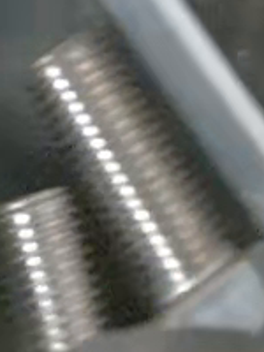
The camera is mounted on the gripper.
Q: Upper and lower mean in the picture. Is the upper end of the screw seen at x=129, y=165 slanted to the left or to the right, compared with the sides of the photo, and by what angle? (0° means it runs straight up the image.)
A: left by 29°
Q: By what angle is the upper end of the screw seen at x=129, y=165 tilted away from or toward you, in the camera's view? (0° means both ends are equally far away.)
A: away by 4°
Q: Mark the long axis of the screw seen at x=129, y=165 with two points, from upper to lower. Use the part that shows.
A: x=62, y=43 and x=197, y=288
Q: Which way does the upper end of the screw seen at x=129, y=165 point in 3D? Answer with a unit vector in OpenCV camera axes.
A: (-0.51, -0.86, 0.06)
